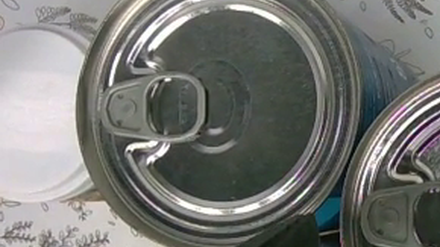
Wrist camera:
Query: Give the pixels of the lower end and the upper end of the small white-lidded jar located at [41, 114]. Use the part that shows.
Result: [44, 200] and [37, 26]
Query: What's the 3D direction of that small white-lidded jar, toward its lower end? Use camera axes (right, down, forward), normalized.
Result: [0.04, 0.99, -0.12]
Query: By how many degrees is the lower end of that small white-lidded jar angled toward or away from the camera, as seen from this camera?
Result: Toward the camera by 8 degrees.
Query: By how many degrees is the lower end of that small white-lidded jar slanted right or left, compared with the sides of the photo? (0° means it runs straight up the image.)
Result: Right by 2 degrees.
